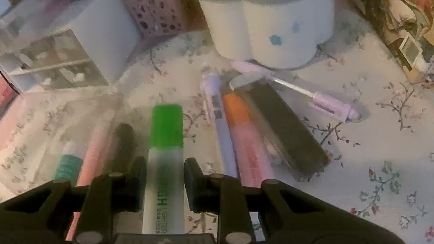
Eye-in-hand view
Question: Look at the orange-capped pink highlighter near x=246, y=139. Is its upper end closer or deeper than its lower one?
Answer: deeper

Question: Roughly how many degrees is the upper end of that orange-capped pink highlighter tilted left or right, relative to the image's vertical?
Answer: 18 deg left

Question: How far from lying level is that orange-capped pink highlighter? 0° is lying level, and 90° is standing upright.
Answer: 0 deg

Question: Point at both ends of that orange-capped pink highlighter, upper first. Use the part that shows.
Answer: x=230, y=92 and x=260, y=186

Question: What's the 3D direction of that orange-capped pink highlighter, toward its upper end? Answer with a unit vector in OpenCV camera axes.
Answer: x=-0.20, y=-0.77, z=0.61

